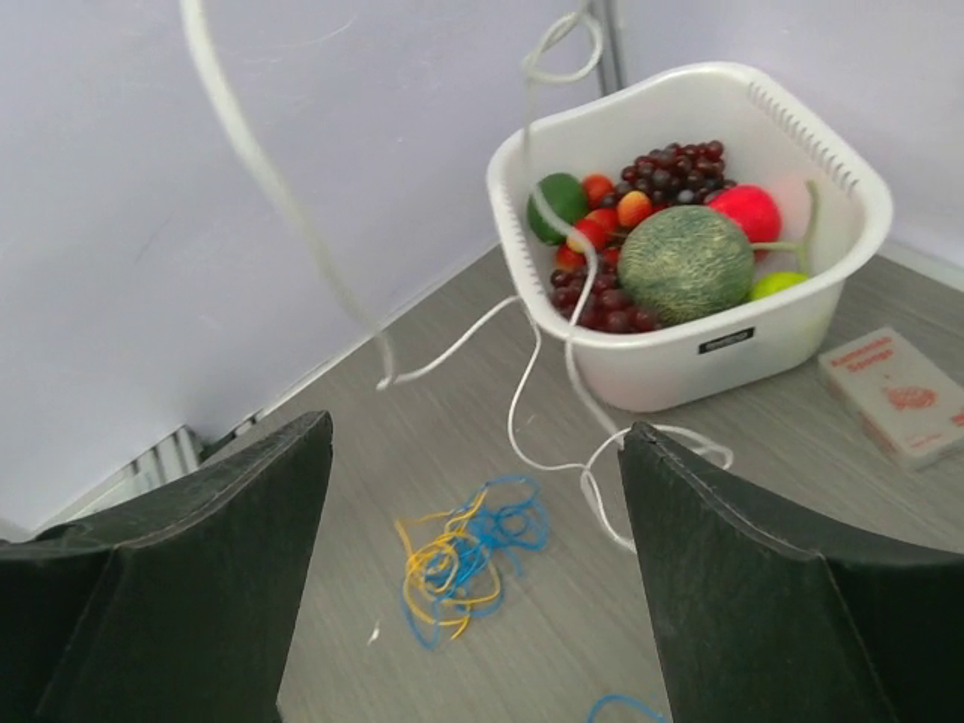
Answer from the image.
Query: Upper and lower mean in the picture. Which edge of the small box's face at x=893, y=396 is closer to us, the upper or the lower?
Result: the lower edge
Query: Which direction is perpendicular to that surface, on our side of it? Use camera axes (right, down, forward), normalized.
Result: x=-0.32, y=-0.59, z=-0.74
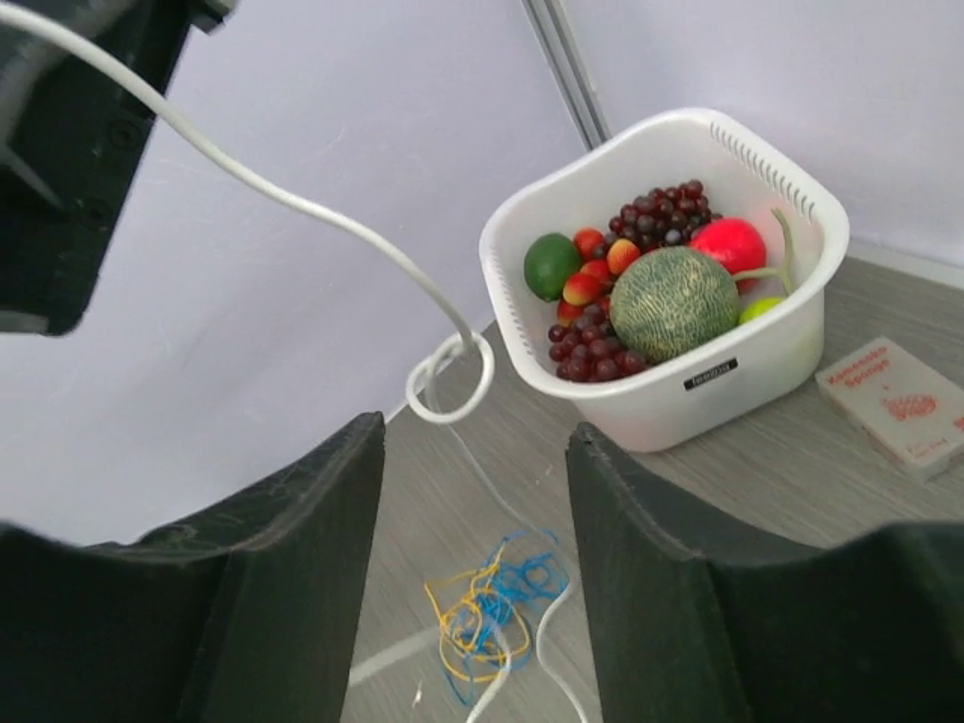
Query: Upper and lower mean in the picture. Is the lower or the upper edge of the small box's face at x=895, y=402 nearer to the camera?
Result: the lower edge
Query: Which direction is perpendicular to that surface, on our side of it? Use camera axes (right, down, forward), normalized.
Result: x=-0.48, y=-0.60, z=-0.64
